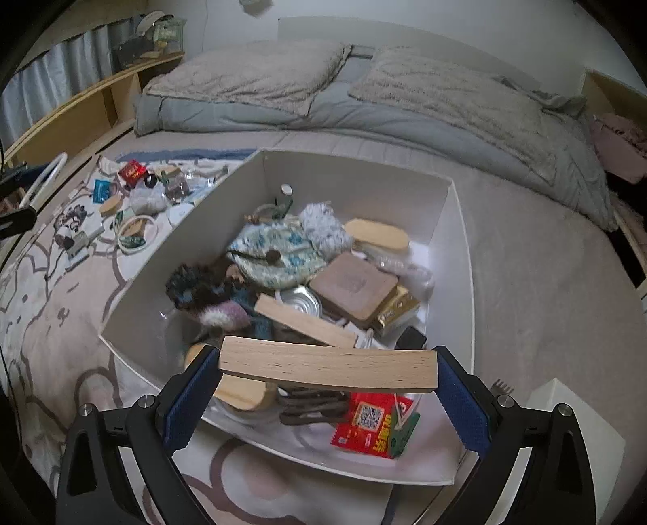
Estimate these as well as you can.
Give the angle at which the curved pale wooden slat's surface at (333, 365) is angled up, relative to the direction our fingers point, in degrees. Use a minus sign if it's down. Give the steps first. Normal (right, down, forward): [-0.06, -0.55, -0.83]
Fingers: [0.01, -0.20, 0.98]
Result: 45
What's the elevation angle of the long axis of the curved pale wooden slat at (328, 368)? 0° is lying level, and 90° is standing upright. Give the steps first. Ends: right (438, 372); left (220, 353)
Axis, left to right (right, down, forward): [0.99, 0.05, -0.11]
Up: [0.03, -0.66, -0.75]
Result: 5°
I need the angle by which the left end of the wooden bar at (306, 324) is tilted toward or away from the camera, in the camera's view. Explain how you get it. Ends: left (256, 302); right (356, 345)
Axis, right to left (right, down, forward): [-0.90, -0.30, 0.32]
Result: away from the camera by 18°
